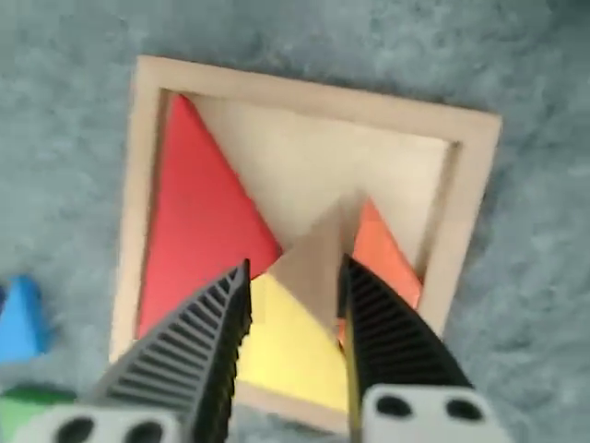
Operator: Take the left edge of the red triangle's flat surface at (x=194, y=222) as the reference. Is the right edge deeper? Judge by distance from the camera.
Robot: no
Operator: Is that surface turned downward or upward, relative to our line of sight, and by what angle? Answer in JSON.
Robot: {"direction": "down", "degrees": 10}
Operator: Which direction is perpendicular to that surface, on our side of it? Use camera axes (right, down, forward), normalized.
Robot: x=-0.19, y=0.16, z=-0.97
